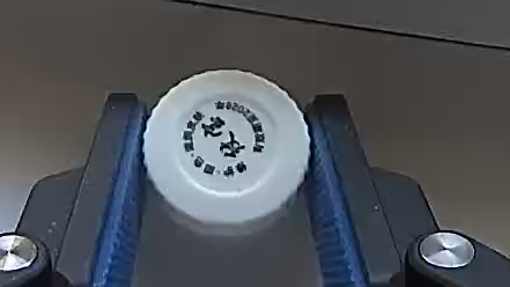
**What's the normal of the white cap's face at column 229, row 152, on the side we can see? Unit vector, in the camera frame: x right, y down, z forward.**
(0.01, -0.30, -0.95)

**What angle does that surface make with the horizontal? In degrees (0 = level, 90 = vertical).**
2 deg

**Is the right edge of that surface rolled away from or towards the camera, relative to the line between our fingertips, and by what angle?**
towards by 2 deg

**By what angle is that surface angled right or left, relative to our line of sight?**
left by 1 deg

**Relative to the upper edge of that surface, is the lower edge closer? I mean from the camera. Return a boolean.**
true

